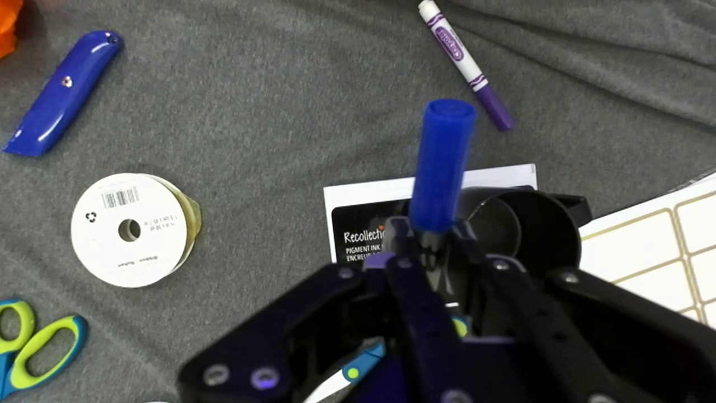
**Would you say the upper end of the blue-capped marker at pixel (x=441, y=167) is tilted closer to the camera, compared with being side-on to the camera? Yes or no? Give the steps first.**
Ends: upper (x=452, y=99); lower (x=430, y=233)
Axis, lower to upper (right, down, forward): x=0.04, y=-0.85, z=-0.52
Result: Yes.

